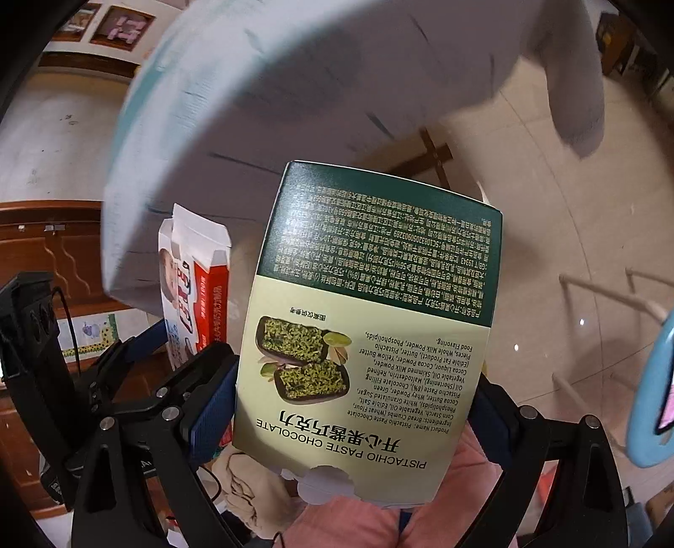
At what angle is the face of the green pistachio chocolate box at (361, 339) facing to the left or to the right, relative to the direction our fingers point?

5 degrees to the left

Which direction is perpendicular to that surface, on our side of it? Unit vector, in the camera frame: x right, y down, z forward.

(-0.12, -0.15, -0.98)

